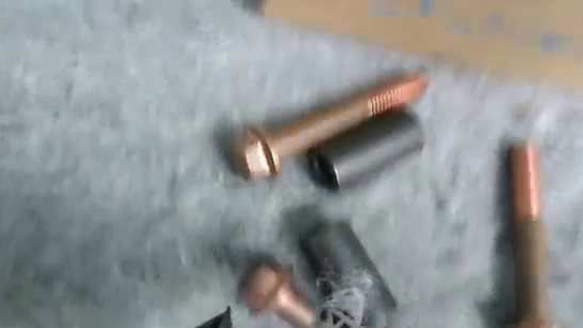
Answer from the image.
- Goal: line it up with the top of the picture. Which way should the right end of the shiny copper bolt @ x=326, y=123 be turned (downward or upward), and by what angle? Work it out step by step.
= Ends: right x=427, y=77; left x=236, y=164
Result: turn it 25 degrees down
